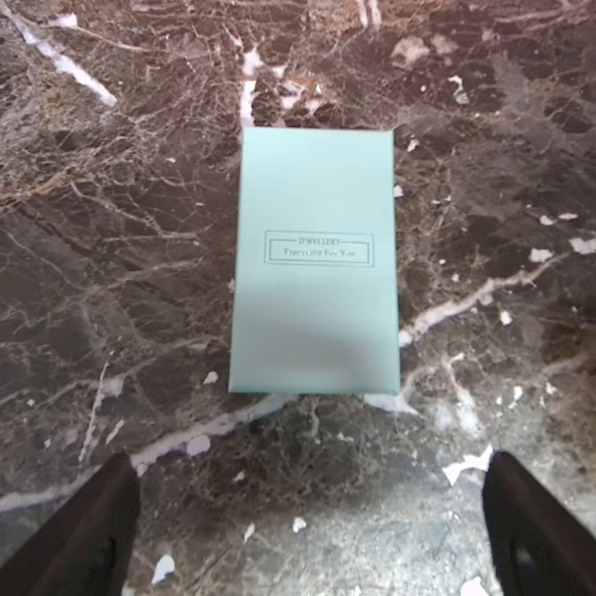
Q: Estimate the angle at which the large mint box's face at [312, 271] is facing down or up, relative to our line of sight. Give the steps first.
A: Normal (right, down, forward): [0.01, -0.08, -1.00]
Result: up by 8°
